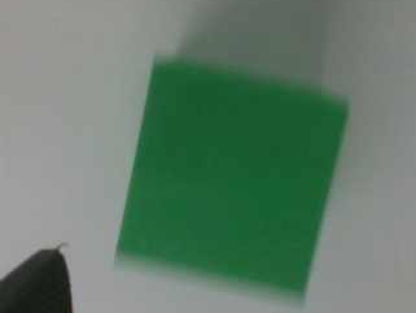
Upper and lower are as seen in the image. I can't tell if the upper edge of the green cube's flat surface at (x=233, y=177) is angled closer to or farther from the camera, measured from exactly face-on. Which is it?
Closer
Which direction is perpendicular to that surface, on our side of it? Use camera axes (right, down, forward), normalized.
x=-0.02, y=0.15, z=-0.99
